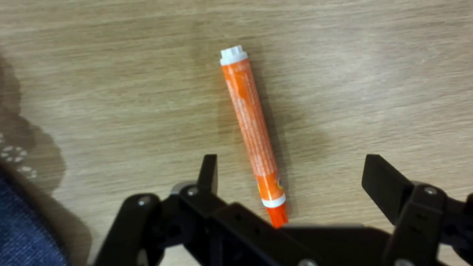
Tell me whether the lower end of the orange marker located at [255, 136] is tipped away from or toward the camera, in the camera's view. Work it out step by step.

Ends: lower [281, 226]; upper [230, 47]
Axis, upper to lower (right, down, forward): (0.28, 0.90, 0.32)
Result: Away.

